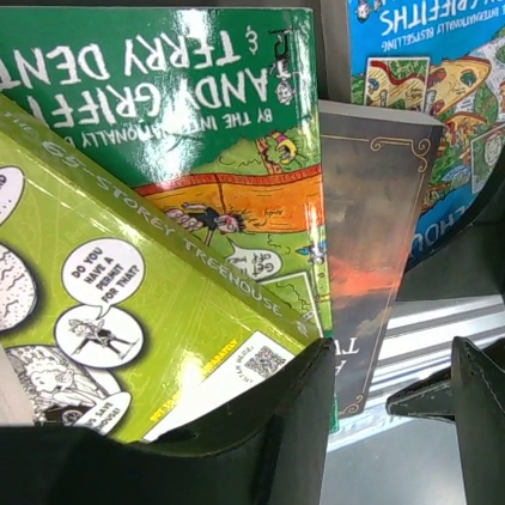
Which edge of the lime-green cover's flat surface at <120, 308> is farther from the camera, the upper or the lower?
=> Lower
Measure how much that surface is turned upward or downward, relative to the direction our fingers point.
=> 18 degrees up
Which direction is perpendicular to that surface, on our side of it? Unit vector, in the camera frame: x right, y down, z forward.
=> x=0.08, y=0.44, z=-0.90
